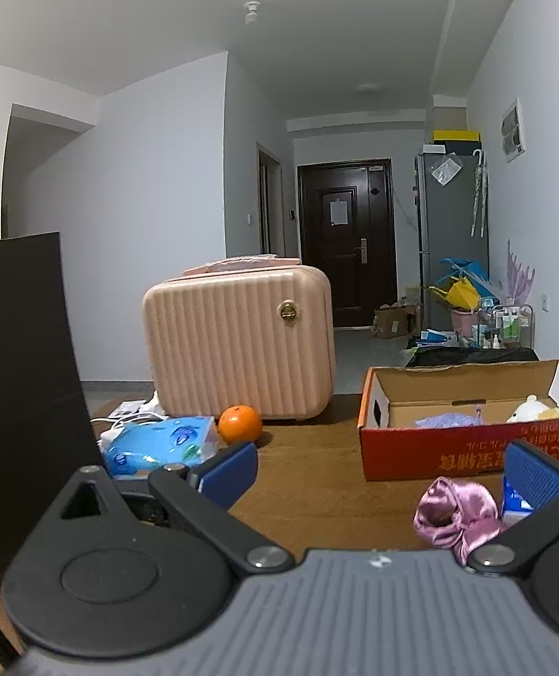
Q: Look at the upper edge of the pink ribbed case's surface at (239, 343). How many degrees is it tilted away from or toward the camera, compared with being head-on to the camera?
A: Toward by 14 degrees.
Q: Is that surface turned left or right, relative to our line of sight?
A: Left.
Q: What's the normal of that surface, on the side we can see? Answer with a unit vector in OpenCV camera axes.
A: x=-0.23, y=0.22, z=-0.95
